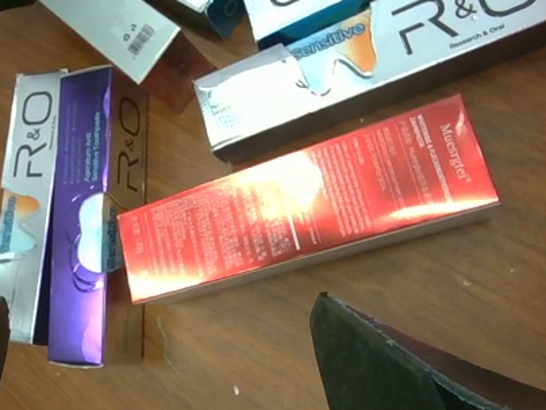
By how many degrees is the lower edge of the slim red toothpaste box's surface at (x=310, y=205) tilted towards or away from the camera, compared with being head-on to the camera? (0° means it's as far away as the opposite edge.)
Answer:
12 degrees towards the camera.
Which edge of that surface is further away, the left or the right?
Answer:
The left edge.
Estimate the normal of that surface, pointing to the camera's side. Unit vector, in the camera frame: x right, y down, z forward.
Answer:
x=-0.25, y=-0.20, z=-0.95
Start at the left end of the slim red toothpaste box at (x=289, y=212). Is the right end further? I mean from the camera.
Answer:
No.
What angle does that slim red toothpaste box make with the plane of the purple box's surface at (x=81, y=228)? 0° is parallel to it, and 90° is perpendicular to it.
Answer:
2 degrees.
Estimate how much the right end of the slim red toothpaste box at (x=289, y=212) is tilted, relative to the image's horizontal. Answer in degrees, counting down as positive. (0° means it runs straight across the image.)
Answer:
-18
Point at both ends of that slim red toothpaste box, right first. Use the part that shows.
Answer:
(x=482, y=148) and (x=122, y=268)
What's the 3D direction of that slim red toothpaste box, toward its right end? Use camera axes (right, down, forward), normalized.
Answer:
x=0.93, y=-0.32, z=-0.18
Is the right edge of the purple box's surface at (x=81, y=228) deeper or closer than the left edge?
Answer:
Closer.
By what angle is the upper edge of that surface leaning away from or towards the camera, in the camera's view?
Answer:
12 degrees away from the camera.
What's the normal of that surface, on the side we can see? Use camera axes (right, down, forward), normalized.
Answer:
x=-0.29, y=-0.21, z=-0.93
